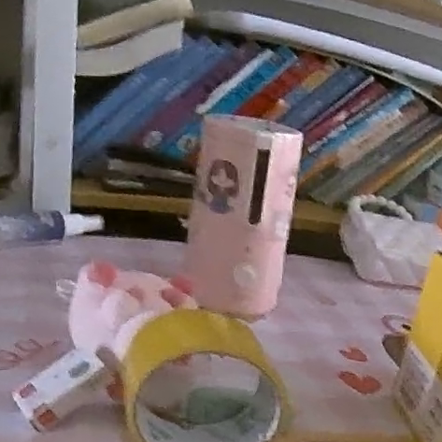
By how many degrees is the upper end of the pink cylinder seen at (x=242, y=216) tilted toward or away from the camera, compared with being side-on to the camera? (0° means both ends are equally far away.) Toward the camera by 15°.
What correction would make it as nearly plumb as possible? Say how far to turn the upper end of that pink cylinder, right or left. 0°.
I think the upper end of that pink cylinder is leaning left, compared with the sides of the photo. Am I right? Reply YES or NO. NO
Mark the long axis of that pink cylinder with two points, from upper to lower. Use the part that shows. (x=257, y=119) and (x=225, y=314)
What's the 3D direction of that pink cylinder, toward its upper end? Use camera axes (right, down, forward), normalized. x=0.16, y=-0.95, z=-0.26
